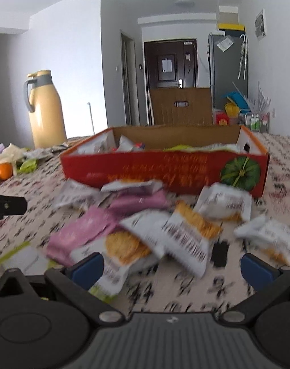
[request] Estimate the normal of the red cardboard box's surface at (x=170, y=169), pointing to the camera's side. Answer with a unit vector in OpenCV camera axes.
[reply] [-0.25, 0.48, -0.84]
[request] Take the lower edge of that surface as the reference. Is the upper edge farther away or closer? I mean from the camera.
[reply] Closer
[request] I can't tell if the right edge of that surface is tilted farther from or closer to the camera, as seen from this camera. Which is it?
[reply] Closer
